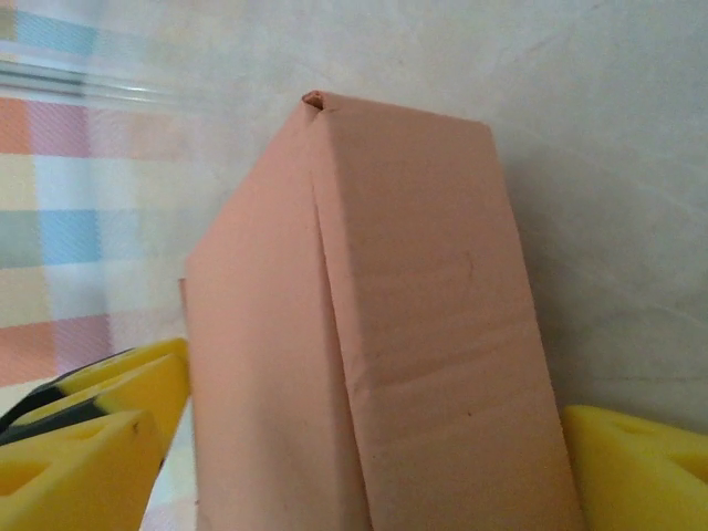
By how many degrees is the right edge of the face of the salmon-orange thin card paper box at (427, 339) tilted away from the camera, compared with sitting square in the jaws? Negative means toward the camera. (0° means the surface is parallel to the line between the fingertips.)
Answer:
25
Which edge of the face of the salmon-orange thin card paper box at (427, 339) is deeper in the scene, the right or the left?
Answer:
Right
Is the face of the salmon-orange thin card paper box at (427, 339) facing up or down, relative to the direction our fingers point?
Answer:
Up
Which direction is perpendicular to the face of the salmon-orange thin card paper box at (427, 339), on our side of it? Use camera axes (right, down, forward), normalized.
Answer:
(0.41, -0.20, -0.89)
